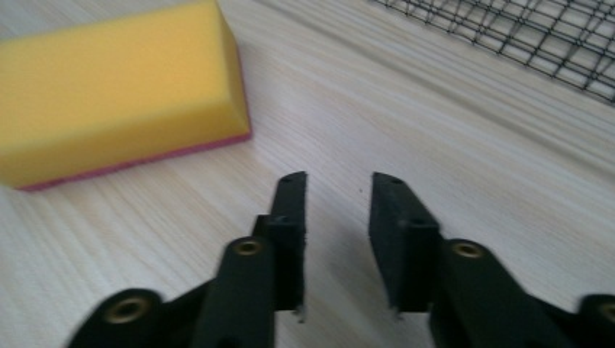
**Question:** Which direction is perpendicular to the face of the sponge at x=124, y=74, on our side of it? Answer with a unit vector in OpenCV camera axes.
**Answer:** [-0.08, -0.41, -0.91]

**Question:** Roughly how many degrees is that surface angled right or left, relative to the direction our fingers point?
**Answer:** 7° left

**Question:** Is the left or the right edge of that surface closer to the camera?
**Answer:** right

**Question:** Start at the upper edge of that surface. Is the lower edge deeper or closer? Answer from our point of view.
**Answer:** closer

